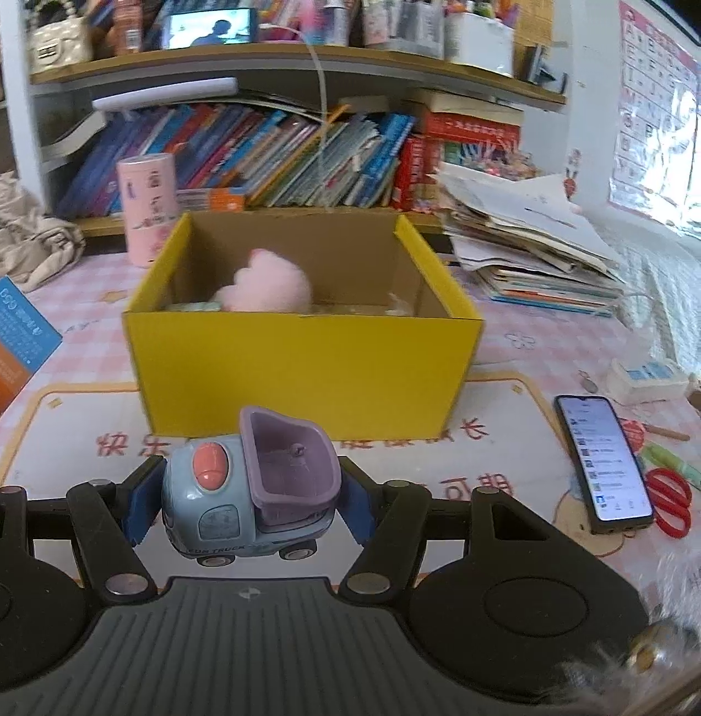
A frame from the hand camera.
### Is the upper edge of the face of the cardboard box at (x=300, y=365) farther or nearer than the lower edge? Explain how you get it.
Normal (right, down, forward): (0.13, 0.62, -0.77)
Result: nearer

